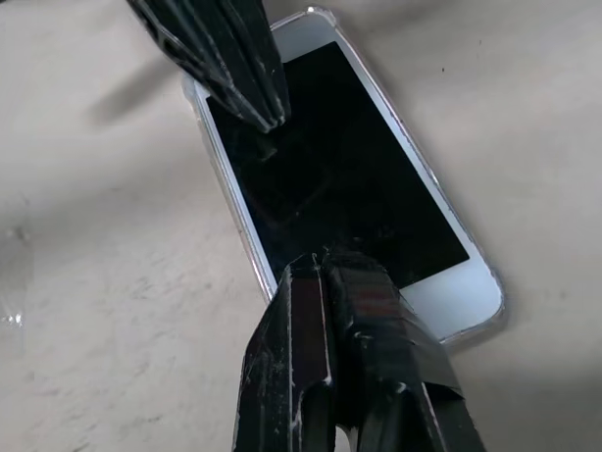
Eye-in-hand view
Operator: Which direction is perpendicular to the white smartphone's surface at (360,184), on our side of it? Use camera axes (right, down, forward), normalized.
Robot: [-0.14, -0.33, -0.93]
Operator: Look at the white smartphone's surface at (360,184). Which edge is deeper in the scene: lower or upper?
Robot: upper
